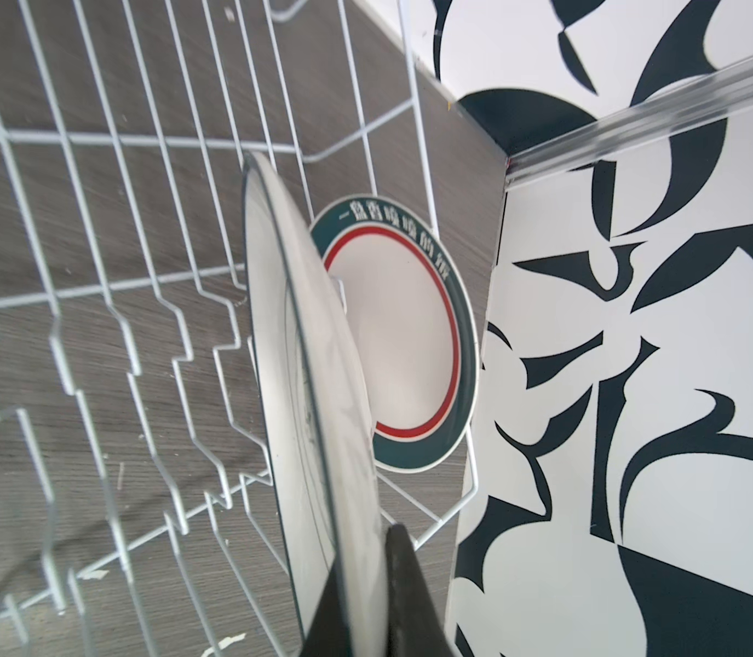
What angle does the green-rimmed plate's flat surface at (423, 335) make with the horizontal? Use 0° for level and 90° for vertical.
68 degrees
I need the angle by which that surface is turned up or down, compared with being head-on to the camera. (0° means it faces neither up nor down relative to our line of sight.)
8 degrees down
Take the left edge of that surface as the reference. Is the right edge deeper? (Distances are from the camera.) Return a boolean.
false
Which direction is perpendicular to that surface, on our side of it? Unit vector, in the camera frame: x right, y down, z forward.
x=-0.47, y=0.12, z=-0.87
